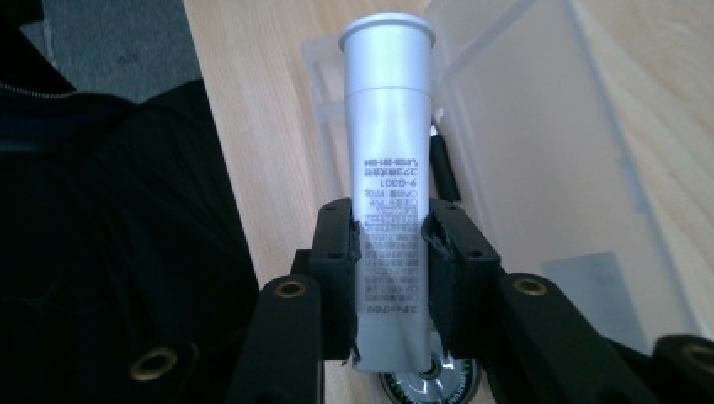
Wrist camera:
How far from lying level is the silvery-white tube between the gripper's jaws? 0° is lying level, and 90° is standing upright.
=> 10 deg
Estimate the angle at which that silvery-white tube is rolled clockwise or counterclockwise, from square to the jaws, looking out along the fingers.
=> 2 deg counterclockwise
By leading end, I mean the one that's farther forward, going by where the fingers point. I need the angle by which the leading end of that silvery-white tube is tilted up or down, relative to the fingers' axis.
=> 71 deg up
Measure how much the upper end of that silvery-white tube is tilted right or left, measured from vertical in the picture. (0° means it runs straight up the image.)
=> 2 deg left
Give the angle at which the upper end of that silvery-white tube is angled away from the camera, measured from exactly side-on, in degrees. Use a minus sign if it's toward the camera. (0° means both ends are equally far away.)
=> 3
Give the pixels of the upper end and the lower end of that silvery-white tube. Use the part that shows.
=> [383, 14] and [396, 371]
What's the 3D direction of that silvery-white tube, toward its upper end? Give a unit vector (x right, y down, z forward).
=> x=-0.03, y=-1.00, z=0.02
